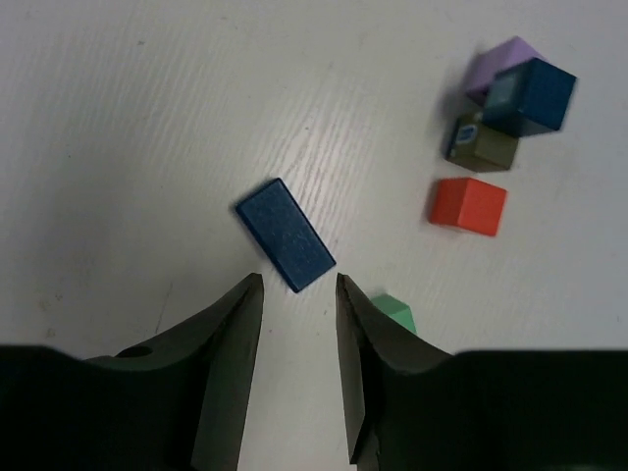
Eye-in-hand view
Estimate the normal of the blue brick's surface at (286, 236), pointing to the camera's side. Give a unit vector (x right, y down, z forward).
[0.23, 0.08, -0.97]

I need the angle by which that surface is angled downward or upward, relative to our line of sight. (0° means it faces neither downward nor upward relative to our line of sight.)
5° down

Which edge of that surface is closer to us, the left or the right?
left

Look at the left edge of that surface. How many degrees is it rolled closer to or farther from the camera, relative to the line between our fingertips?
13° closer

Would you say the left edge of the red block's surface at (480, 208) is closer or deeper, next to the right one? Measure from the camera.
closer

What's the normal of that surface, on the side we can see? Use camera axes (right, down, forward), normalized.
[0.24, 0.10, -0.97]

